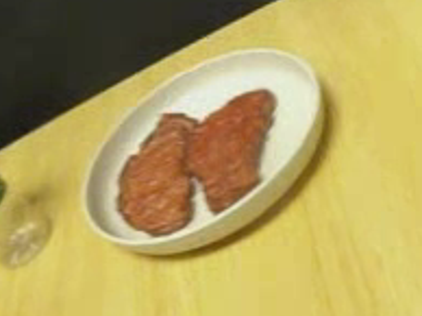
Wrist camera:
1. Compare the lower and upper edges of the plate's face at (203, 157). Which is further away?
The upper edge
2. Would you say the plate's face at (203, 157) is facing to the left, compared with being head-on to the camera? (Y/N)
Y
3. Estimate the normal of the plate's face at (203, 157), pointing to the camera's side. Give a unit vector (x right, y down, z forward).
x=-0.51, y=-0.65, z=-0.56
